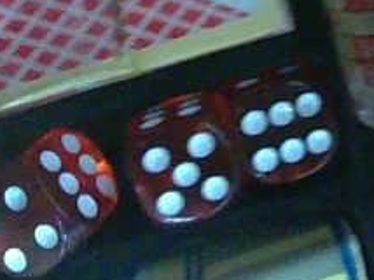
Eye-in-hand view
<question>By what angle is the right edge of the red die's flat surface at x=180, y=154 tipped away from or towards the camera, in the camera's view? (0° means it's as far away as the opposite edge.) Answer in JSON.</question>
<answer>{"direction": "none", "degrees": 0}</answer>
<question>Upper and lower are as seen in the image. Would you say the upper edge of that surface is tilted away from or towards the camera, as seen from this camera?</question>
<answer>Towards.</answer>
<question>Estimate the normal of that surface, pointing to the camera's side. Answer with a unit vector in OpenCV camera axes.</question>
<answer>[0.00, 0.20, -0.98]</answer>
